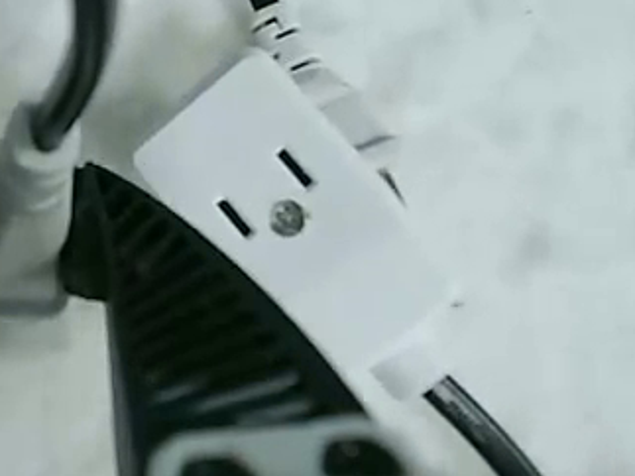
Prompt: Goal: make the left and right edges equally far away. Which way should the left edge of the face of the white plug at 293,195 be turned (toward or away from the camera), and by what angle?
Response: Turn it away from the camera by 9 degrees.

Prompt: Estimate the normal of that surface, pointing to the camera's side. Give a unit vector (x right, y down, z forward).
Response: (0.18, 0.02, -0.98)

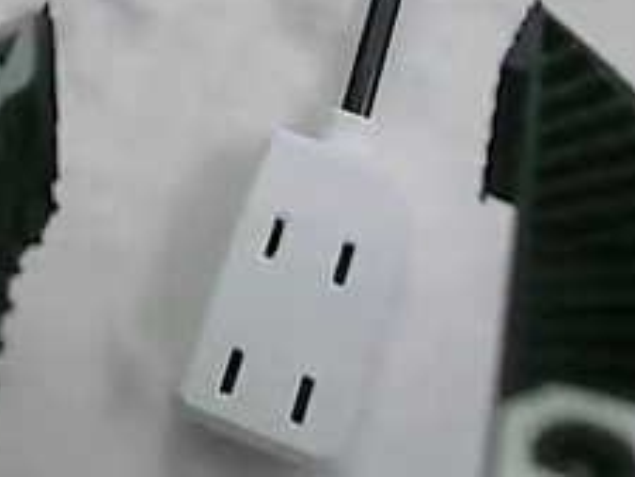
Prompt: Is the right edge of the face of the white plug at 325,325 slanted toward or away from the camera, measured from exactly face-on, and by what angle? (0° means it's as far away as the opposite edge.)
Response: Away from the camera by 4 degrees.

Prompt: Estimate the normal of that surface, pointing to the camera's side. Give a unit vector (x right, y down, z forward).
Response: (0.06, -0.06, -1.00)

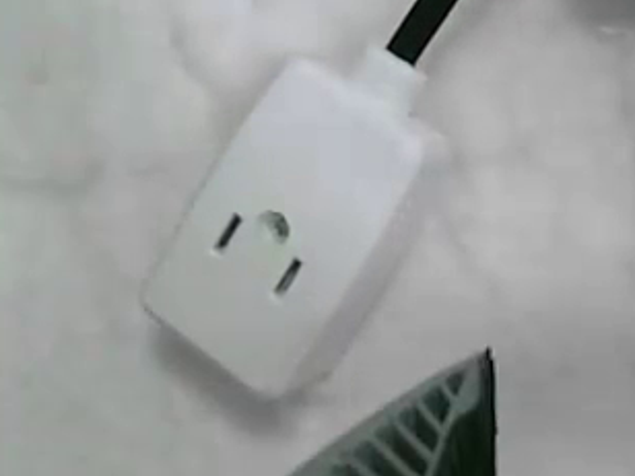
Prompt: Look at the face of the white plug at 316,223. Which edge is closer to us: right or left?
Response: The right edge.

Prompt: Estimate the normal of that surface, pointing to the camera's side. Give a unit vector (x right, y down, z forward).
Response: (-0.40, 0.10, -0.91)

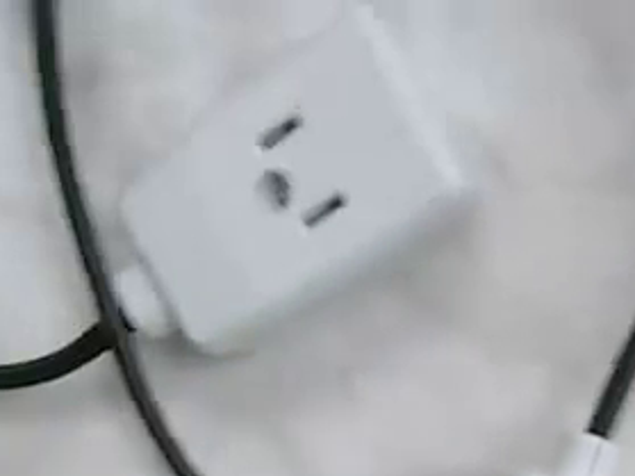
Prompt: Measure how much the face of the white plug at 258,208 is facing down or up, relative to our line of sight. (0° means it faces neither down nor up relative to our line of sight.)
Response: Up by 1 degree.

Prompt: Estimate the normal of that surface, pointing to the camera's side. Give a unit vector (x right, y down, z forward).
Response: (-0.33, 0.00, -0.94)

